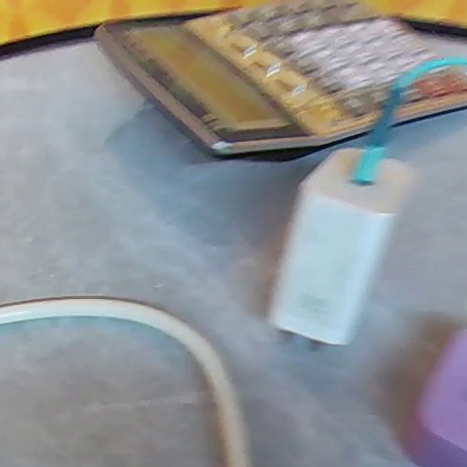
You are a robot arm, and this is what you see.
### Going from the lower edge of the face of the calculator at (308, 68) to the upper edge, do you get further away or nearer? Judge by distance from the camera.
further away

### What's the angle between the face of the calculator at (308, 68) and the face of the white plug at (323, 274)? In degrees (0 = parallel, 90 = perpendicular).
74°

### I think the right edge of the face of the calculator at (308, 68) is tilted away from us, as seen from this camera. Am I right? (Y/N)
Y

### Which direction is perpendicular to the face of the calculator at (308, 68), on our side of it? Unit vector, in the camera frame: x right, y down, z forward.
(0.08, -0.67, -0.74)

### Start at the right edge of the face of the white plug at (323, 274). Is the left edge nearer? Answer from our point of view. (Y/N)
N

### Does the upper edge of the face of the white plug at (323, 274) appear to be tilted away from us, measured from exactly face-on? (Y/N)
N

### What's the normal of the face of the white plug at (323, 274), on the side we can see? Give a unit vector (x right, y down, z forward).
(-0.38, 0.44, -0.81)

